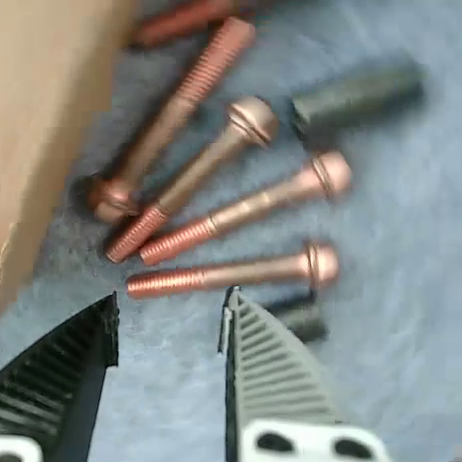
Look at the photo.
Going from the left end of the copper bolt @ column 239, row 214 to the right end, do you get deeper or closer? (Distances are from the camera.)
Closer.
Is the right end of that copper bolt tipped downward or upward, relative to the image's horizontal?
Upward.
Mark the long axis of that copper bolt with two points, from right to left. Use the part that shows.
column 348, row 164 and column 142, row 259
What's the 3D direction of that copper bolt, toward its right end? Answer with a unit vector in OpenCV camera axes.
[0.89, -0.41, -0.21]
